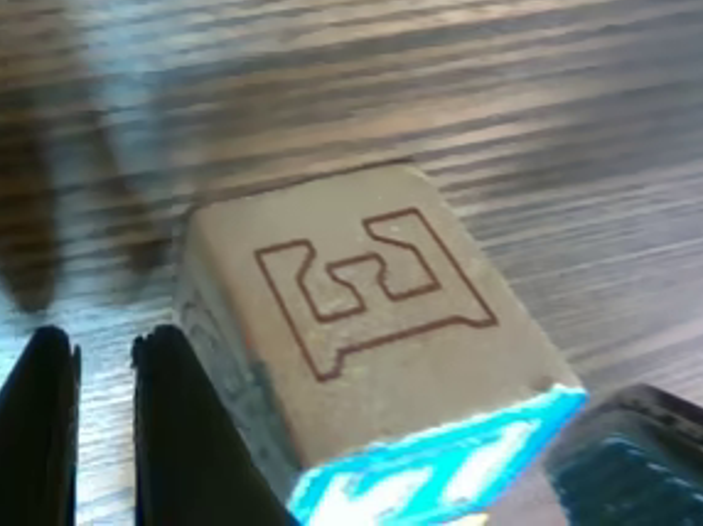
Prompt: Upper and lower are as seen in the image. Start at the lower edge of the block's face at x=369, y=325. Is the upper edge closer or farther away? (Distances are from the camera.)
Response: Farther away

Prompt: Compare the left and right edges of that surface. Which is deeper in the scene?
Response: The right edge

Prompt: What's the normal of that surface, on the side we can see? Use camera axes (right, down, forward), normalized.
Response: [0.23, -0.54, -0.81]

